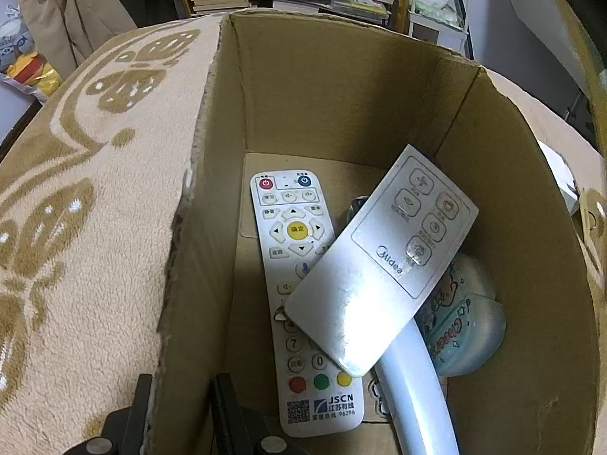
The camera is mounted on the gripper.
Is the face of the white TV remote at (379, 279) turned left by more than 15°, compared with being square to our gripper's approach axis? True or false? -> true
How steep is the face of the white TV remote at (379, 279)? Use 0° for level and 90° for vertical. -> 17°
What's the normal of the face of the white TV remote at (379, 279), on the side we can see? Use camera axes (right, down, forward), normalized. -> [0.00, -0.28, -0.96]
